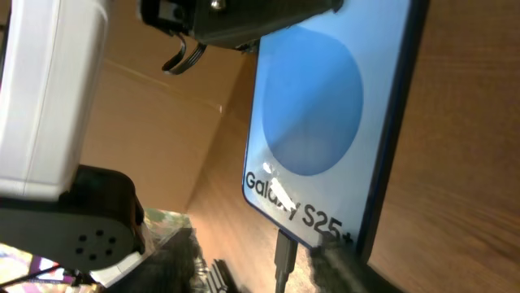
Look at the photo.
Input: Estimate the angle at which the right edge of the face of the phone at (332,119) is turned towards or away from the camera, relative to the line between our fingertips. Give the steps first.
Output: Normal (right, down, forward): x=-0.80, y=-0.01, z=-0.59
Line between the fingertips: x=1.00, y=0.01, z=0.00
Result: Towards the camera by 54 degrees.
